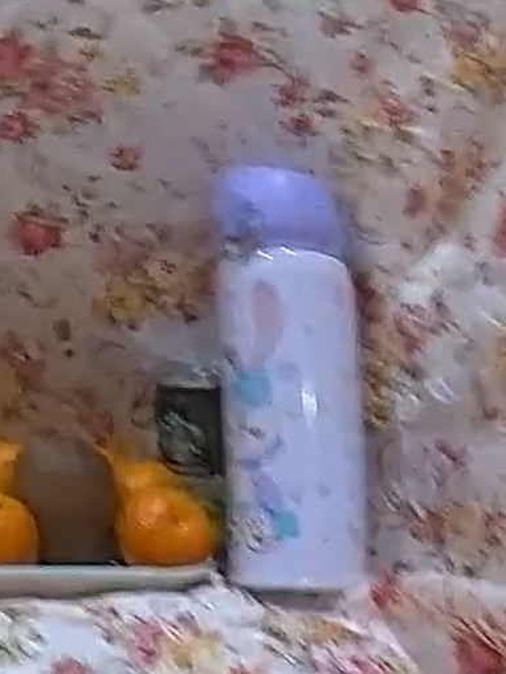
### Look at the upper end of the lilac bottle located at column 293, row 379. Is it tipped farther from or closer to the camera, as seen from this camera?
Farther.

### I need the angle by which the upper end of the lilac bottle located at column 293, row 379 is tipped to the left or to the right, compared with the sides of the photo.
4° left.

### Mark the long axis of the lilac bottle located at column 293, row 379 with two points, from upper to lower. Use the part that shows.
column 270, row 163 and column 300, row 599

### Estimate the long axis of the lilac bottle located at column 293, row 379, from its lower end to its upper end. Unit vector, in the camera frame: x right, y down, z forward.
(-0.04, -0.98, 0.22)

